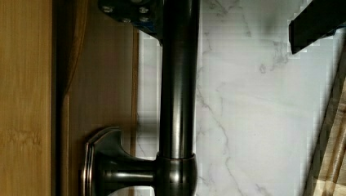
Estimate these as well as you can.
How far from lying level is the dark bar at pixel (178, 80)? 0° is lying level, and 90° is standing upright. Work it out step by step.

Ends: upper (180, 0); lower (175, 158)
Axis, lower to upper (right, down, forward): [0.03, -0.99, -0.10]
Up: [-0.17, 0.08, -0.98]
Result: 1°

